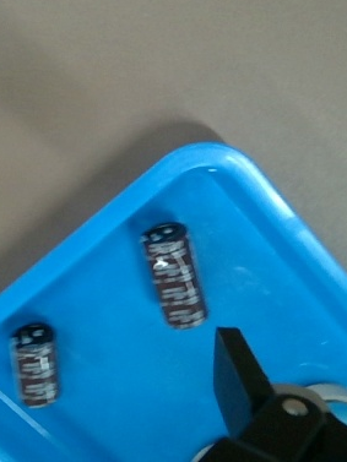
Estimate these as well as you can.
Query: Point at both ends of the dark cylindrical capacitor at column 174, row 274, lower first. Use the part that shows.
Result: column 187, row 328 and column 162, row 224
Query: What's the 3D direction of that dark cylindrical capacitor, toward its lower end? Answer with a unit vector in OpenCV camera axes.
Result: (0.20, 0.90, 0.39)
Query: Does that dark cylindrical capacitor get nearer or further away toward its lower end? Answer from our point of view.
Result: Further away.
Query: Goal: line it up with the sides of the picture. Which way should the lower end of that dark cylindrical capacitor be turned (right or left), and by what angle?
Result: Turn it 13 degrees left.
